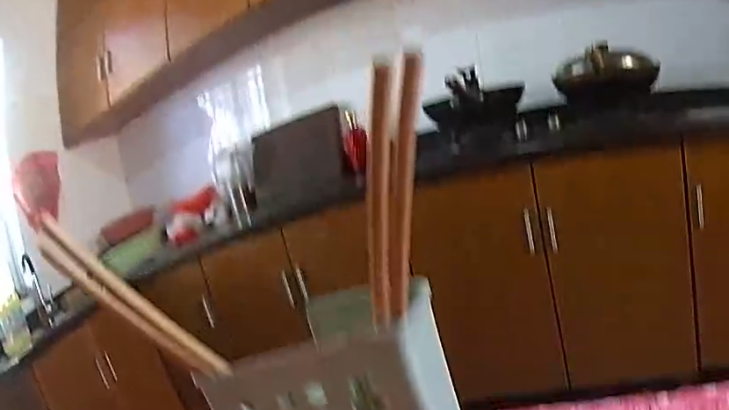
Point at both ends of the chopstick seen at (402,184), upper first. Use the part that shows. (415,51) and (400,319)
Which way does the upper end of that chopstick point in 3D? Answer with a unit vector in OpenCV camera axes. x=-0.04, y=-0.86, z=-0.50
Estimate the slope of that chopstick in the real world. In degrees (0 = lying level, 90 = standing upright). 62°
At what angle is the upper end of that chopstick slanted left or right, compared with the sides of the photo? right by 3°
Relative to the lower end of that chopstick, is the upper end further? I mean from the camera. no
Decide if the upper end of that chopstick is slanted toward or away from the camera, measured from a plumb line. toward the camera
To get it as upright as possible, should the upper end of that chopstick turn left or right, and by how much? turn it left by 14°
